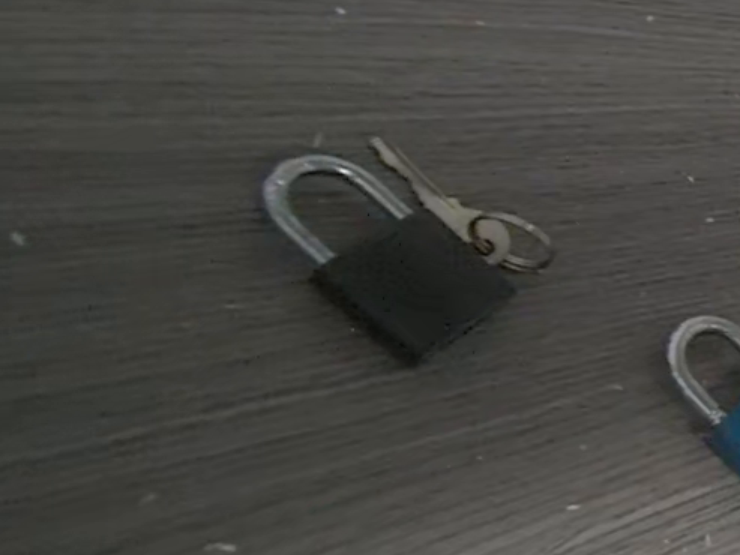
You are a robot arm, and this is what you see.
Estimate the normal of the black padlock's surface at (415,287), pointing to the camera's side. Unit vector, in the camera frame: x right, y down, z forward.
x=0.28, y=-0.41, z=-0.87
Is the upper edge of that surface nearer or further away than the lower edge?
further away
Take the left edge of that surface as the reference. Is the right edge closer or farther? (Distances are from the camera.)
farther
